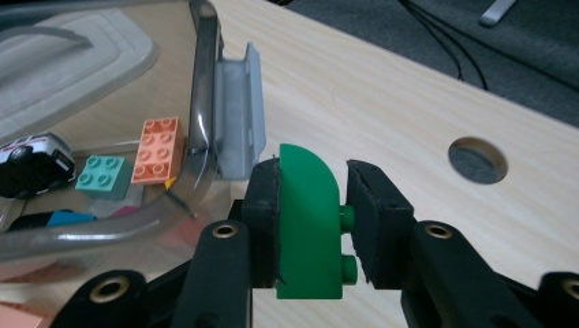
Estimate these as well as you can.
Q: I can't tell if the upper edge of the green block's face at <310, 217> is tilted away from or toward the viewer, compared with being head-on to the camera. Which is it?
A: Away
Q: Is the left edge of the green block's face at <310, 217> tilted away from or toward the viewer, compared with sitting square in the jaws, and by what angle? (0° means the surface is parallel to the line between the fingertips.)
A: 2° away
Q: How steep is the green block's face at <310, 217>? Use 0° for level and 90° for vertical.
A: 9°
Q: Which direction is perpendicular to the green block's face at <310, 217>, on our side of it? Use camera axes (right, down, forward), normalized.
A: (-0.03, -0.37, -0.93)
